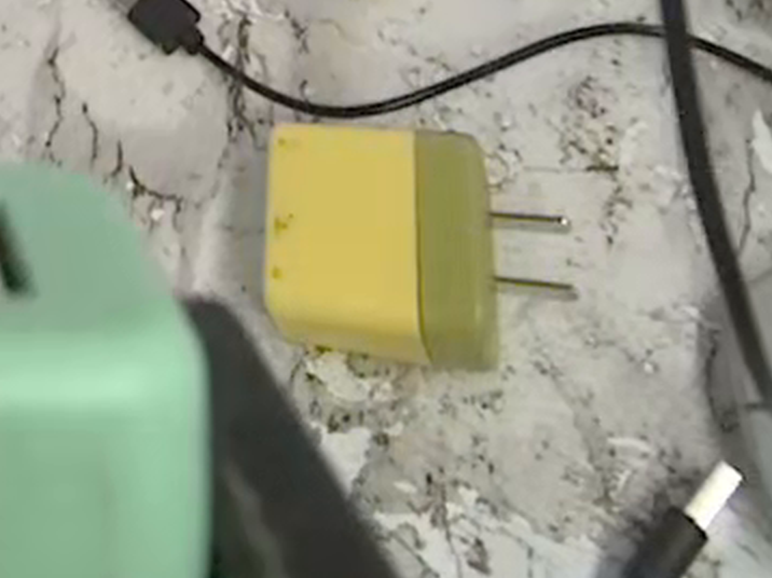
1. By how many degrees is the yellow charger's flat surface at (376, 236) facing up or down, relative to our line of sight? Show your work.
Normal (right, down, forward): (-0.09, -0.32, -0.94)
Result: up by 21°
